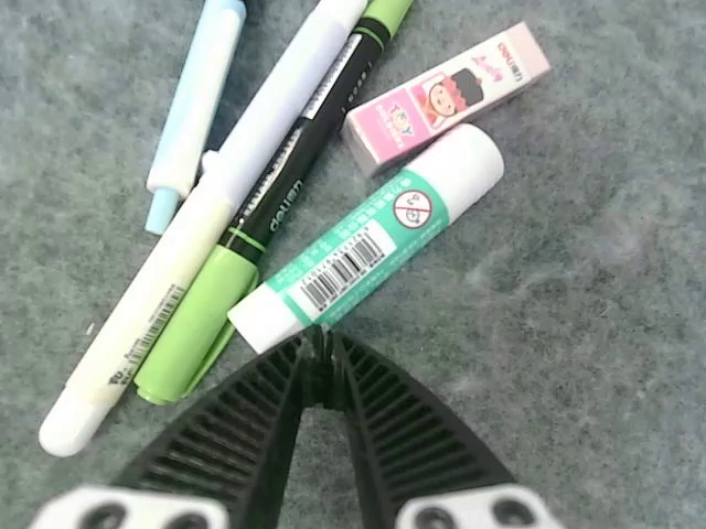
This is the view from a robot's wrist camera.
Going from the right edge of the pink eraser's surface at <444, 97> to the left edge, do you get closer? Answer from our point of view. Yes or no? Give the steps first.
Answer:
Normal (right, down, forward): x=0.19, y=-0.05, z=-0.98
Result: yes
